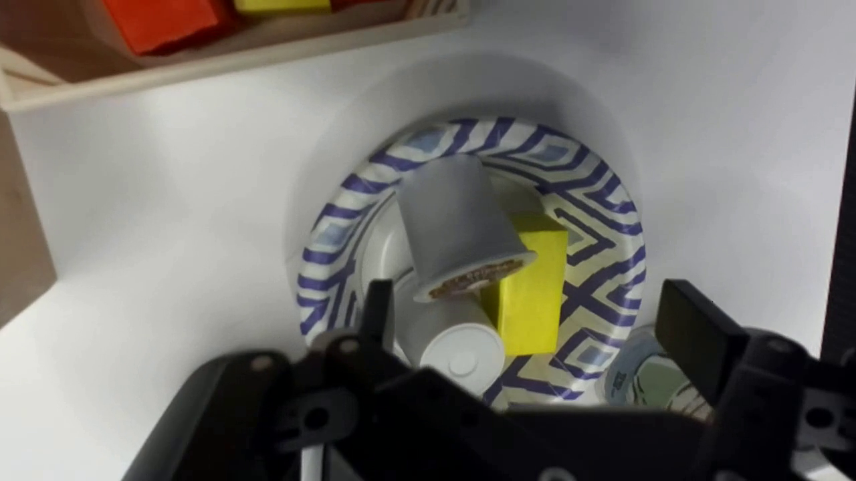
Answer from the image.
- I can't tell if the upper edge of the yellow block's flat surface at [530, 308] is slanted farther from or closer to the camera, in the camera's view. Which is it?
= closer
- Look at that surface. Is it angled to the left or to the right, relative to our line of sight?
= right
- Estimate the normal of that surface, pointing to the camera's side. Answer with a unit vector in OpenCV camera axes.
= x=0.13, y=0.33, z=-0.93
